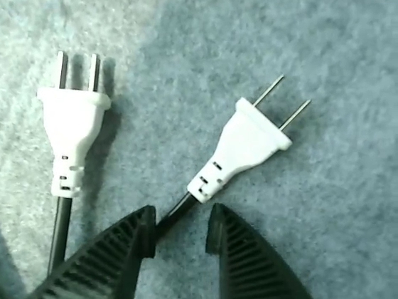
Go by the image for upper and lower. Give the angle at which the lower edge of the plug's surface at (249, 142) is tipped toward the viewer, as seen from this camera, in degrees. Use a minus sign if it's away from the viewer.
-7

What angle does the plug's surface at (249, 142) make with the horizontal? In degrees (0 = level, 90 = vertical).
15°

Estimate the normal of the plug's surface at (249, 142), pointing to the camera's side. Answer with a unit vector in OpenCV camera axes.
x=-0.21, y=0.15, z=-0.97

